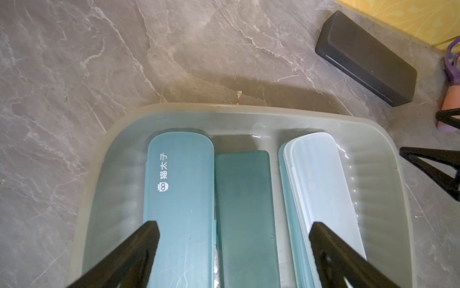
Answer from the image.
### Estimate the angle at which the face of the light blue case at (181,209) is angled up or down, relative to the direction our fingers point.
Up by 33 degrees

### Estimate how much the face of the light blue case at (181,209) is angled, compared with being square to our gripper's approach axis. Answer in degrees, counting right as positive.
17

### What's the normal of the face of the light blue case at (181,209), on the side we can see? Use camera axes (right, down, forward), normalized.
[0.25, -0.08, -0.97]

